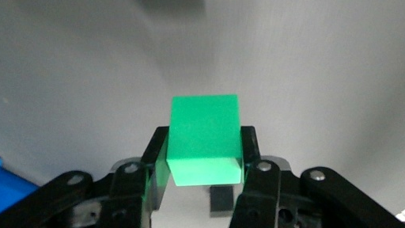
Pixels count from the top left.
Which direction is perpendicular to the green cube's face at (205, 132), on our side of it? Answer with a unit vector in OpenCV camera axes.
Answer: (-0.09, -0.54, -0.83)
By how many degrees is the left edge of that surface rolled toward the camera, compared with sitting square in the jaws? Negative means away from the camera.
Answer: -1
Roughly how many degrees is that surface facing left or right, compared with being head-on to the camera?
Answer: Left by 5 deg
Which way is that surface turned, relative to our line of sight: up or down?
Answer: Up
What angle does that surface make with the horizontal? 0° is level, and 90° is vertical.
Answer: 87 deg
